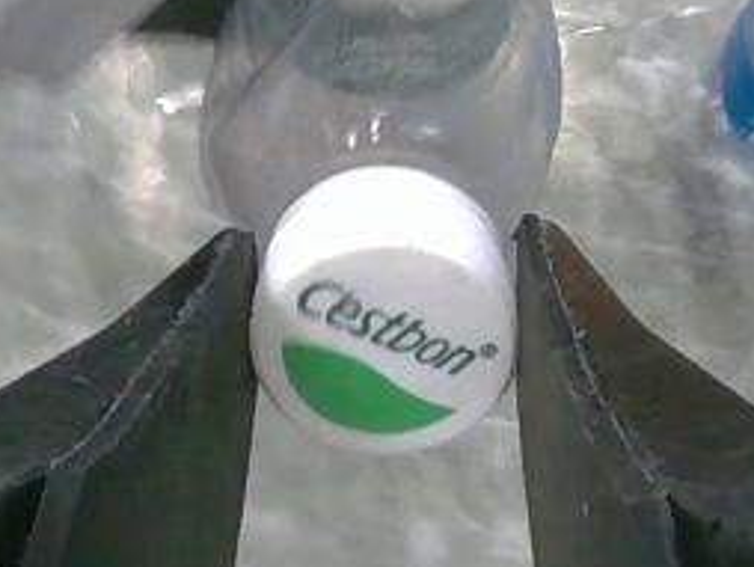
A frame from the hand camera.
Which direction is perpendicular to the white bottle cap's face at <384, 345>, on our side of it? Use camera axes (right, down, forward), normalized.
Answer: x=0.02, y=0.50, z=-0.87
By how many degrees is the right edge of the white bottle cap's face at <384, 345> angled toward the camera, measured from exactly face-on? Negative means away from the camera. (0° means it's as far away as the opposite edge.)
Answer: -2
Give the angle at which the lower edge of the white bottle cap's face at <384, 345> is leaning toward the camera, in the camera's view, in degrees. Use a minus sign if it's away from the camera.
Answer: -33
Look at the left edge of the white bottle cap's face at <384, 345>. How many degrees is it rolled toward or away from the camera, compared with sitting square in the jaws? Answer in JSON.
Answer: {"direction": "toward", "degrees": 4}
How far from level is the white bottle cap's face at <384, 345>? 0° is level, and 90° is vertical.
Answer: 33°
